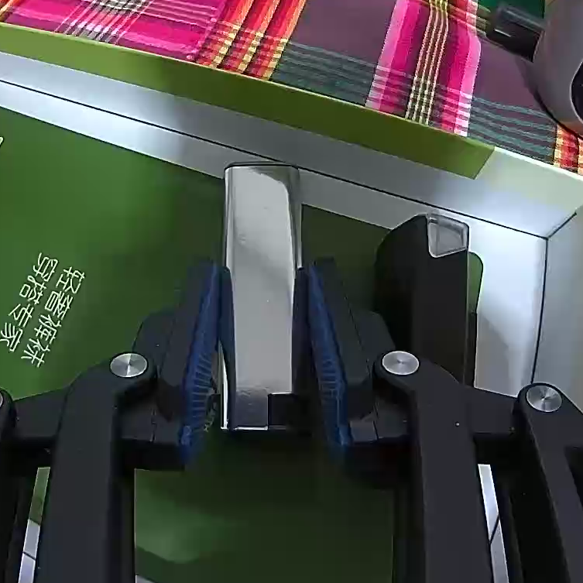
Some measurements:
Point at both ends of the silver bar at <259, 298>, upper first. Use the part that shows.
<263, 164> and <256, 431>
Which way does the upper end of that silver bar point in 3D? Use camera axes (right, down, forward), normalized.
x=0.00, y=-0.96, z=0.29
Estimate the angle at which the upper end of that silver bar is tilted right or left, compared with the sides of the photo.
2 degrees right
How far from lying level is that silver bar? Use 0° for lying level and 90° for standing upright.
0 degrees
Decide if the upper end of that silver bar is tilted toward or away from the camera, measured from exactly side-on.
away
